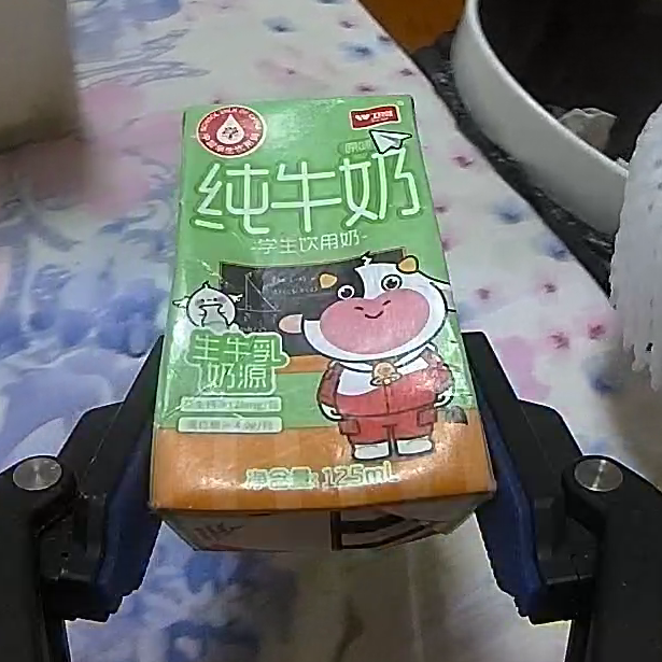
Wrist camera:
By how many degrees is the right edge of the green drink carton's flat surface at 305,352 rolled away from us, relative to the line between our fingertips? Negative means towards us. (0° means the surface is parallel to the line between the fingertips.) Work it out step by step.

Normal (right, down, forward): [-0.01, -0.48, -0.87]
Line between the fingertips: [1.00, 0.00, 0.04]
Result: -2

